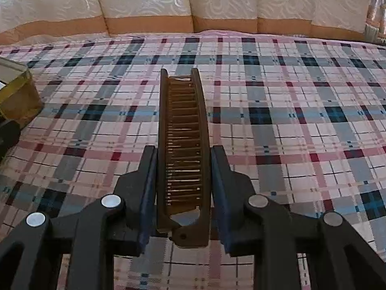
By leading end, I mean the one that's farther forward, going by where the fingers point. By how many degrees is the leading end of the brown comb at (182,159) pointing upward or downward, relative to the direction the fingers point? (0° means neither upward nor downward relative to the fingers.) Up by 36°.
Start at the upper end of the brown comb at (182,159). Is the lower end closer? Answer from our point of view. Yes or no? Yes.
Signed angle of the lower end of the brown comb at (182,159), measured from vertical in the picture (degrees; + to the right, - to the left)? 2
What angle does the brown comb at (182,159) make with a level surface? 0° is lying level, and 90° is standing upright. 15°.
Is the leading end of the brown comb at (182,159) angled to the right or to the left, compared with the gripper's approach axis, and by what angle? Left by 2°.
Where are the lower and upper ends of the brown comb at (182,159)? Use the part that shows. (185,248) and (179,68)
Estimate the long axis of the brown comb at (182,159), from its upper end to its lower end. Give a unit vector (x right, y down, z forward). (0.05, 0.90, -0.44)
